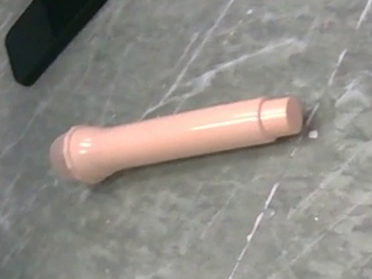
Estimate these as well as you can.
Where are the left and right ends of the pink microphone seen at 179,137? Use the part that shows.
51,161 and 303,113
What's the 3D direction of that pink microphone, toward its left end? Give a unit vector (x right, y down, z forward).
[-0.79, 0.16, 0.59]
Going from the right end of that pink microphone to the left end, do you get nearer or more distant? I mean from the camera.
More distant.
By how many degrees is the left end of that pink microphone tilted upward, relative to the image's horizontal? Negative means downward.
-11
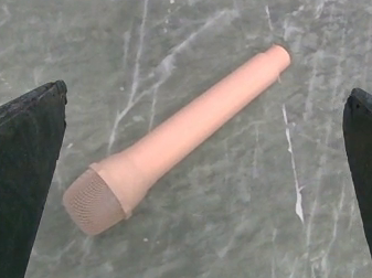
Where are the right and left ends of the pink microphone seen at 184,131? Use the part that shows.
285,49 and 73,221
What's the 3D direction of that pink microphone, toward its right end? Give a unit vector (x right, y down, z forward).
[0.72, -0.58, 0.38]
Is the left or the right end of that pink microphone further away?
Right.
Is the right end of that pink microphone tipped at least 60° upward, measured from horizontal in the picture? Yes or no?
No.
